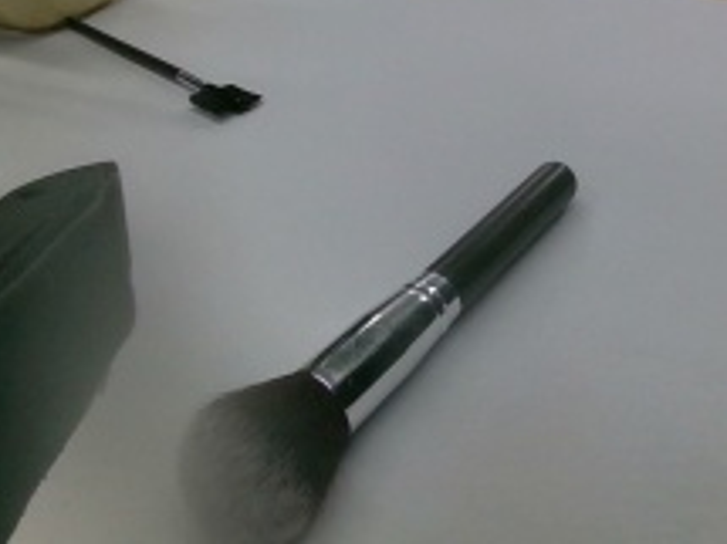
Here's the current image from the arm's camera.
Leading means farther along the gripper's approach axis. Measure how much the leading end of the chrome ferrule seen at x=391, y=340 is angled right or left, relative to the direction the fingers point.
38 degrees right.
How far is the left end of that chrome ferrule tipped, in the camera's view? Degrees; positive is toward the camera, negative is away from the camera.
32
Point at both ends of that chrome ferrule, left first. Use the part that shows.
x=329, y=399 and x=450, y=284
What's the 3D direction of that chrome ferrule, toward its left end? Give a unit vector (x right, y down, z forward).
(-0.65, 0.52, -0.56)
